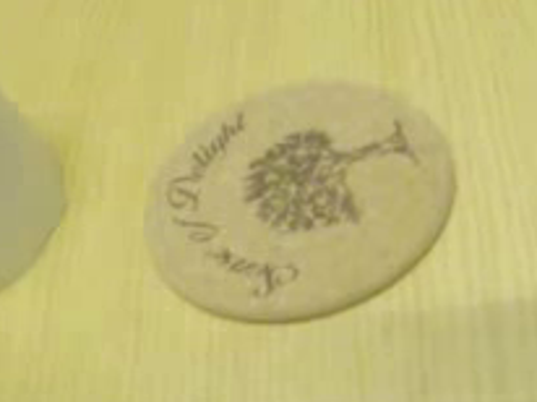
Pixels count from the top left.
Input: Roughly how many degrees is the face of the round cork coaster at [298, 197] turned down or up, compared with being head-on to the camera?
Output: 41 degrees up
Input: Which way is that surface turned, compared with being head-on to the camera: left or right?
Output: left
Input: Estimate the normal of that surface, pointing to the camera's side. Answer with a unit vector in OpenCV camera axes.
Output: x=-0.25, y=-0.64, z=-0.73
